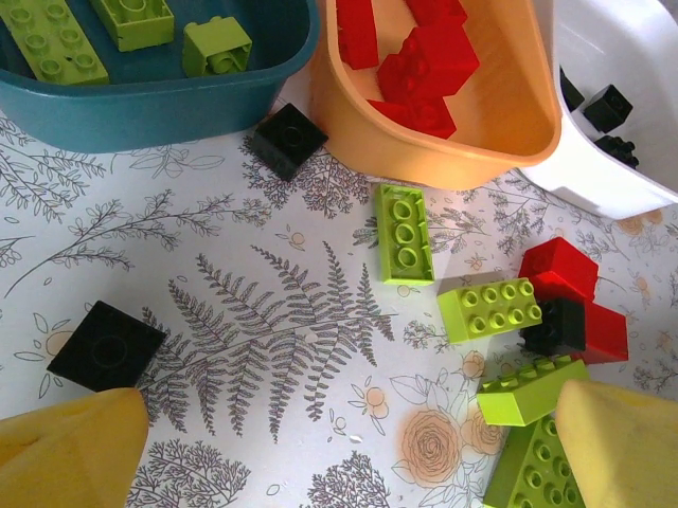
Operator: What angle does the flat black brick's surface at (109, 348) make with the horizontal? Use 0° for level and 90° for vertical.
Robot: 1°
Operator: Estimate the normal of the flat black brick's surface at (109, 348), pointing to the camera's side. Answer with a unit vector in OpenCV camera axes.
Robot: [0.36, -0.32, -0.88]
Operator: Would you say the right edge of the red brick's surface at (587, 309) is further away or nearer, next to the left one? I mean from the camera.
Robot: Further away
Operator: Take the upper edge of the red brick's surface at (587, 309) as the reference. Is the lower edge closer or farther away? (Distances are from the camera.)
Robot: Closer
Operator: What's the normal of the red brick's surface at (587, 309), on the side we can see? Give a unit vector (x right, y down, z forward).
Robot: [0.37, -0.31, -0.87]
